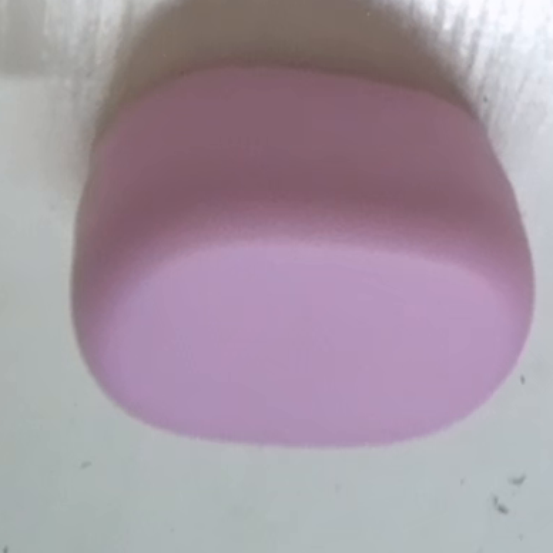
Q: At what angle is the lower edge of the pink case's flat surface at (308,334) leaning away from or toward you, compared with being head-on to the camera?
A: away by 48 degrees
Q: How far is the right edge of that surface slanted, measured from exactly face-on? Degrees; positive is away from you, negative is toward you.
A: 6
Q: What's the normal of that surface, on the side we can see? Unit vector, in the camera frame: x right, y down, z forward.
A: [0.04, 0.70, -0.71]
